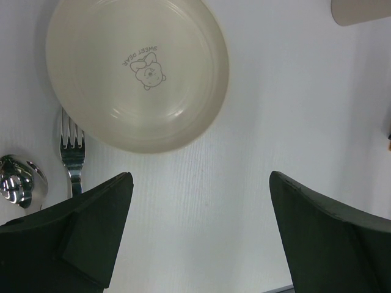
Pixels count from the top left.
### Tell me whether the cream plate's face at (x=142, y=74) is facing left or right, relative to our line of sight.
Right.

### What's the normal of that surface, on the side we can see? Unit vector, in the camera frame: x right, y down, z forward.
[0.35, 0.15, -0.92]

